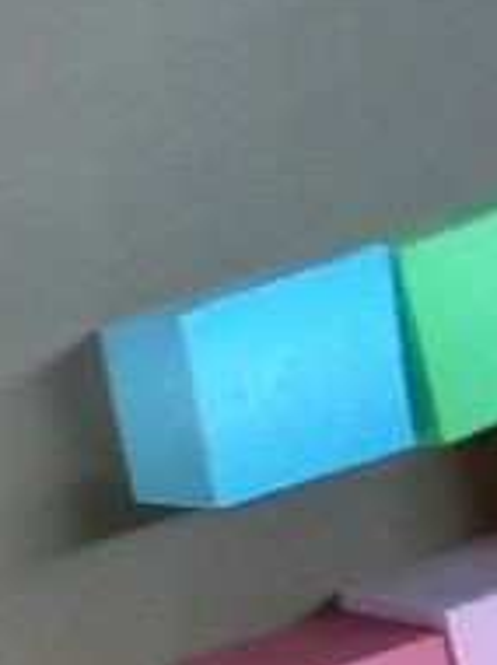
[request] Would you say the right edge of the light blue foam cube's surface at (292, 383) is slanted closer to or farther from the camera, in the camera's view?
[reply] Farther from the camera
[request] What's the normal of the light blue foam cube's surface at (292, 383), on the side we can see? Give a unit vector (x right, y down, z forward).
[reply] [0.45, -0.02, -0.89]
